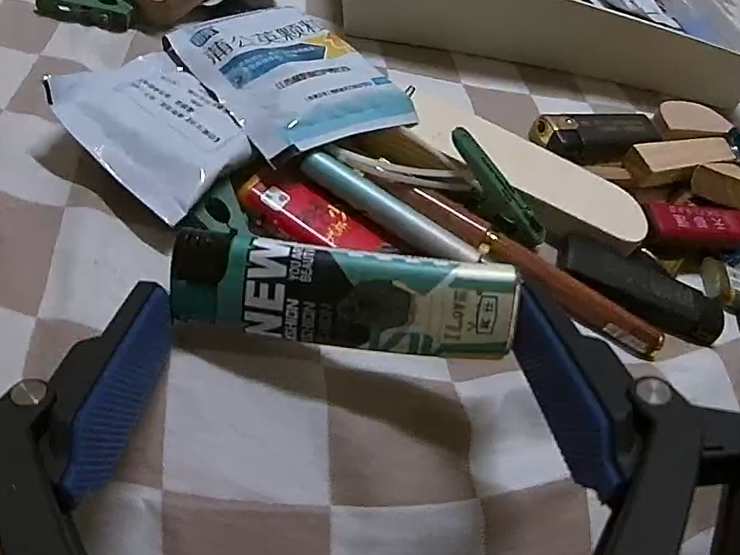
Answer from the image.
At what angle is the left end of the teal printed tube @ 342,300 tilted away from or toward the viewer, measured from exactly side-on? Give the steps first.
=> Ends: left 169,265; right 515,323
Axis, right to left (right, down, forward): (-0.99, -0.16, 0.02)
Result: away from the viewer by 4°
